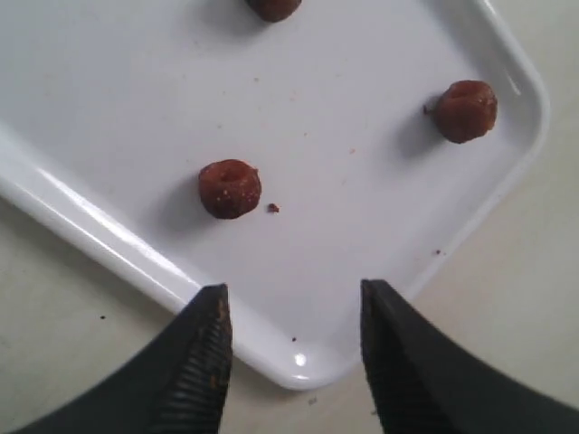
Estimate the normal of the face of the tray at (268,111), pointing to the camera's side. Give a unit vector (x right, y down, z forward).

(0.30, 0.27, -0.92)

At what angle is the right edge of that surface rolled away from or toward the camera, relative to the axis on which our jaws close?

17 degrees away

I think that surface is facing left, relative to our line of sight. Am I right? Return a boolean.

false

